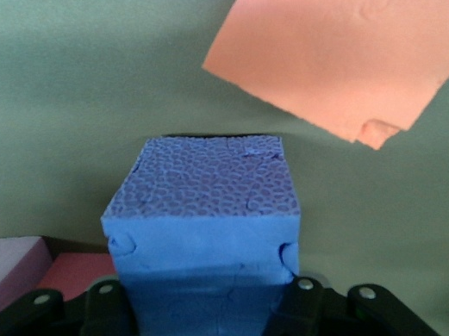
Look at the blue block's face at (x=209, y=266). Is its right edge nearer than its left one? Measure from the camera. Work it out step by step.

Normal (right, down, forward): x=-0.07, y=0.50, z=-0.86
Result: yes

